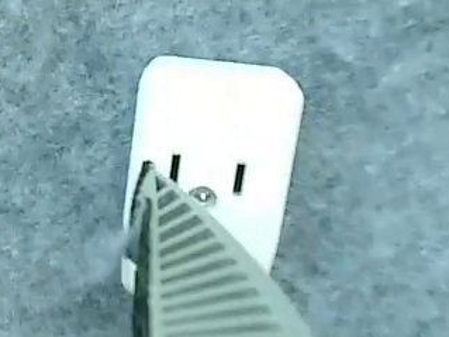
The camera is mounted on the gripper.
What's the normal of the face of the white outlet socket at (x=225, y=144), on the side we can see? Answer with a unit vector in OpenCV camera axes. x=0.21, y=0.27, z=-0.94
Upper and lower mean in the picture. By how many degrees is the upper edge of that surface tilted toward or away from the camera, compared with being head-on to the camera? Toward the camera by 14°
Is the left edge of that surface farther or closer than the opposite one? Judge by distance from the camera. Closer
